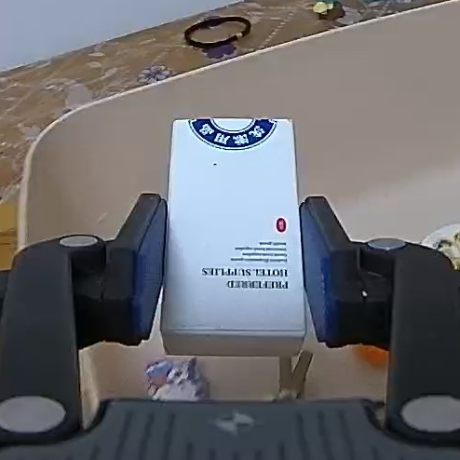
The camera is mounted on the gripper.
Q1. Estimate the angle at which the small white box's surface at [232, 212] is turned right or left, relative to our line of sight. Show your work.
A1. Normal (right, down, forward): (-0.02, -0.53, -0.85)
Result: 1° left

